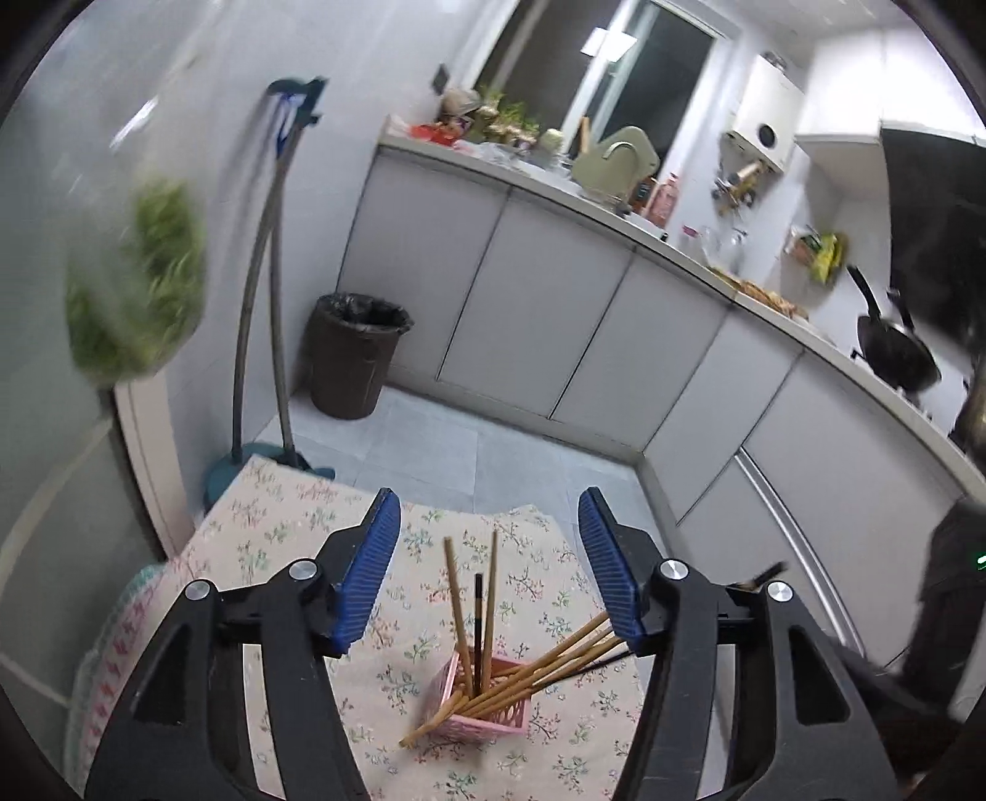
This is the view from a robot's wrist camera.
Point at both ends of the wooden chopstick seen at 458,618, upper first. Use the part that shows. 447,536 and 472,697
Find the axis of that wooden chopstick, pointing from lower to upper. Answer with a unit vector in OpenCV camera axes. [-0.09, -1.00, -0.01]
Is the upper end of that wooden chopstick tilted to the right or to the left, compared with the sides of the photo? Left
